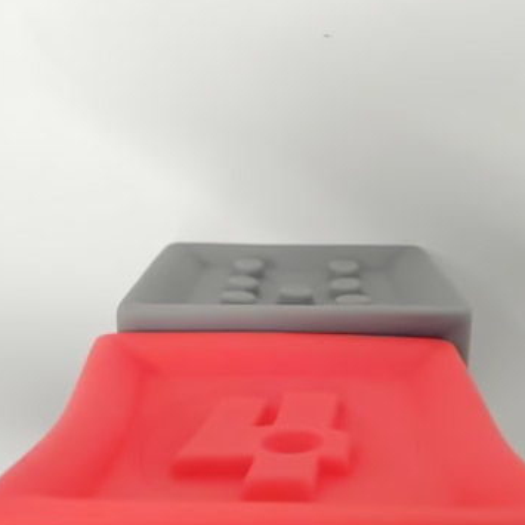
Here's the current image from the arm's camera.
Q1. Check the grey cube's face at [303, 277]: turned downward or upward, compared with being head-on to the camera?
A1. upward

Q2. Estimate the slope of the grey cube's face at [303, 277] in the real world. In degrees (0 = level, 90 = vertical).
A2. 90 deg

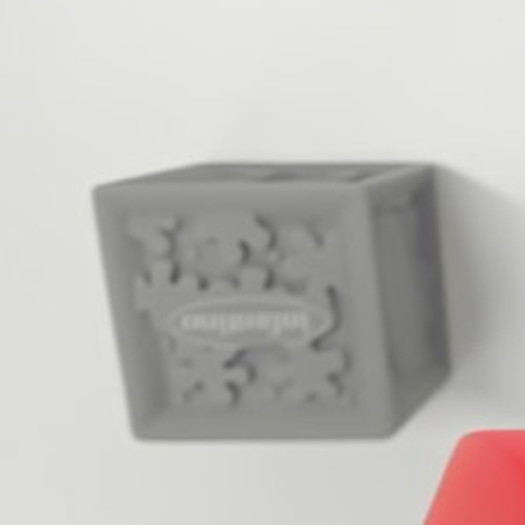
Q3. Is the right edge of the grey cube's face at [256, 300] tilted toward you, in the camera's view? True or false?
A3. true

